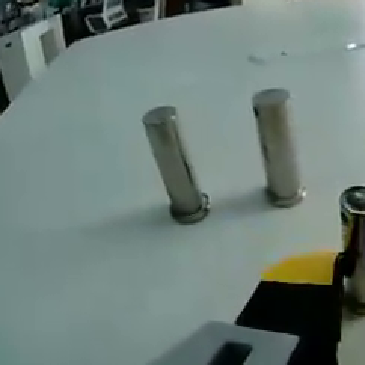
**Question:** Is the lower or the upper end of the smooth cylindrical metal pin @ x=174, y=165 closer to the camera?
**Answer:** upper

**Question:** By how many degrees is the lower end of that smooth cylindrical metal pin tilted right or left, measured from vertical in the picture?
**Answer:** right by 20 deg

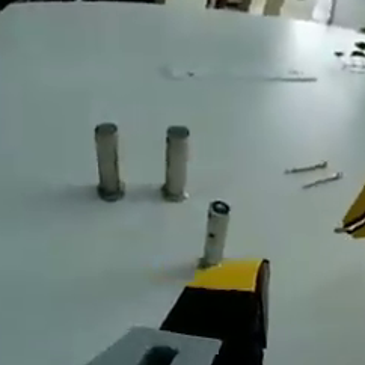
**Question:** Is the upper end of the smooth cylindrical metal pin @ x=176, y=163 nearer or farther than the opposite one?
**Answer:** nearer

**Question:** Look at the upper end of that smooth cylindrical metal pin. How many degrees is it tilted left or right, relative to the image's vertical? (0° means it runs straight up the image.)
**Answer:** right by 4 deg

